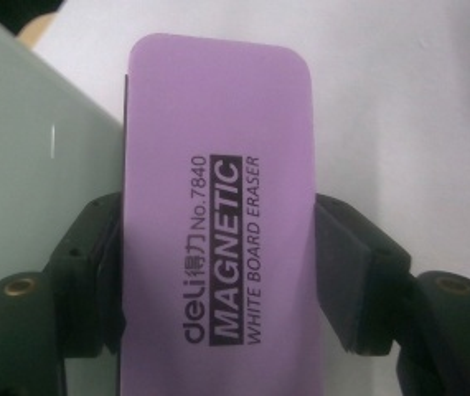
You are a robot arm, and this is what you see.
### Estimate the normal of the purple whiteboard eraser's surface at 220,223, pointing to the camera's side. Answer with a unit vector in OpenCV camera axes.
(0.29, -0.11, -0.95)

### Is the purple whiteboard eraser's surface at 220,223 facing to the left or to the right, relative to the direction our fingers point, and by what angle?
9° right

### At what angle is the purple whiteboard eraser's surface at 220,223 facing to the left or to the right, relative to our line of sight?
14° right

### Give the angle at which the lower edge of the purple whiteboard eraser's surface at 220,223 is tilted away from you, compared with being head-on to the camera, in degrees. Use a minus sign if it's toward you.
-2

